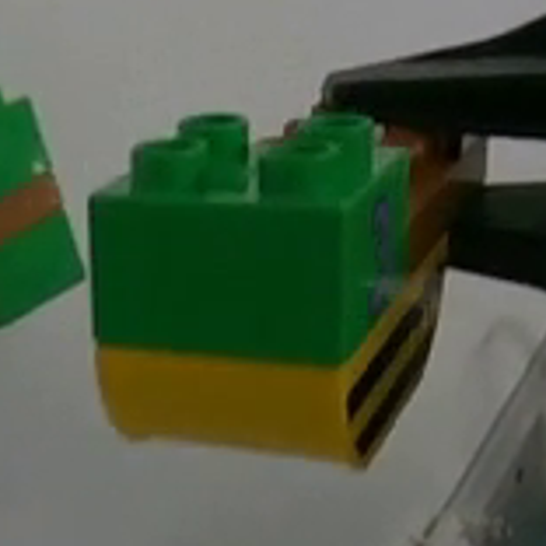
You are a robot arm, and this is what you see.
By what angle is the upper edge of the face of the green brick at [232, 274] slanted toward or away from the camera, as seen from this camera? Toward by 18 degrees
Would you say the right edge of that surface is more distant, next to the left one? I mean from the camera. No
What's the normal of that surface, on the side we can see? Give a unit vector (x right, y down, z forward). x=-0.29, y=0.29, z=-0.91
